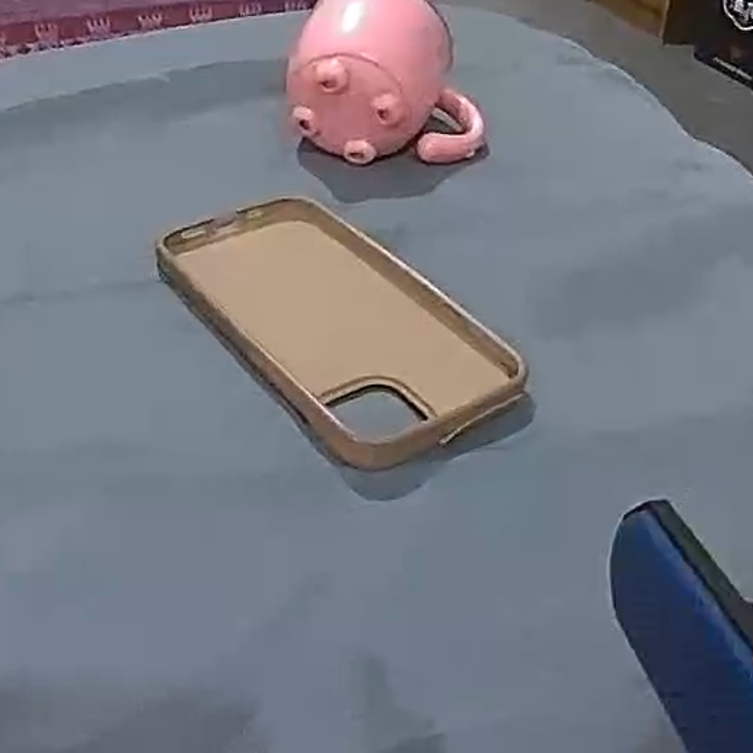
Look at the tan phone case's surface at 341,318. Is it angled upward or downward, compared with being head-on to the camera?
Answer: Up
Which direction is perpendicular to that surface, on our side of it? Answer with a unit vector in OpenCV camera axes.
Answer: (0.07, -0.75, -0.66)
